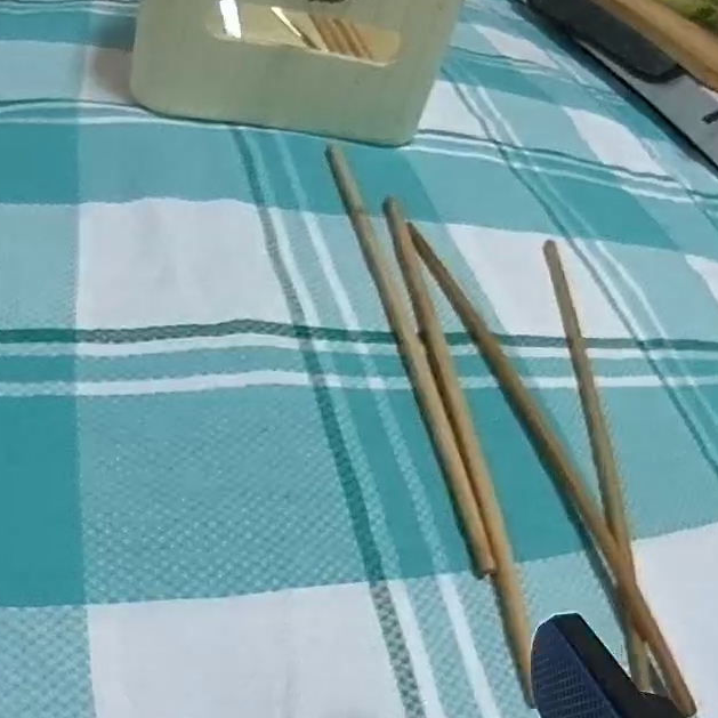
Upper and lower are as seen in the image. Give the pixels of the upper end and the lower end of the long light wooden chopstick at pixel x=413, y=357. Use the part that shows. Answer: x=327, y=145 and x=487, y=573
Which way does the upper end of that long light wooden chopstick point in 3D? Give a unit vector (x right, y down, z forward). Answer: x=-0.22, y=-0.72, z=0.66
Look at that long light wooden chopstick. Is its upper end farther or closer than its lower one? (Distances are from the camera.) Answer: Farther
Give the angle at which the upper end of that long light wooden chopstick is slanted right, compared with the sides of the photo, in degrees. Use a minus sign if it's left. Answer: -20
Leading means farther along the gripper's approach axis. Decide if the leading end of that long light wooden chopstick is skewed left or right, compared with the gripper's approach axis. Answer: Left
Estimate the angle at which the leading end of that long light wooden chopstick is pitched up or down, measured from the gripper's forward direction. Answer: 36° up
